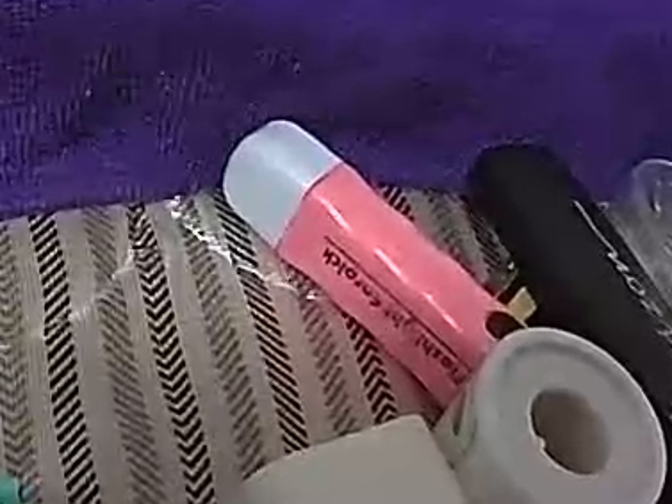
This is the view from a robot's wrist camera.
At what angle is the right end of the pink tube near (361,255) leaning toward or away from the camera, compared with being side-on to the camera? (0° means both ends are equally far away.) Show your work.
Ends: right (478,369); left (239,145)
Axis, left to right (right, down, forward): x=0.74, y=0.66, z=-0.14
Result: Toward the camera by 7°.

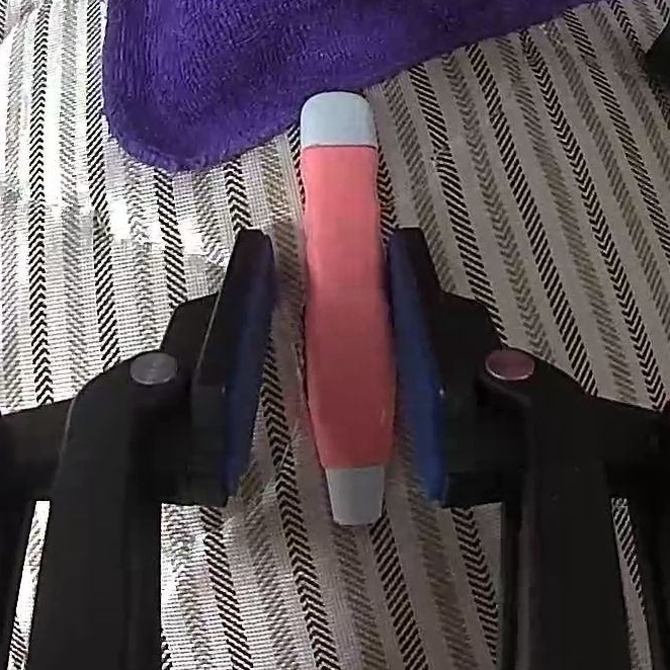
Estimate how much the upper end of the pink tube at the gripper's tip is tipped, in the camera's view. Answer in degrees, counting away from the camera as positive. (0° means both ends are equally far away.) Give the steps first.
Ends: upper (334,93); lower (356,525)
Axis, lower to upper (right, down, forward): x=-0.05, y=-1.00, z=0.08
Result: 8

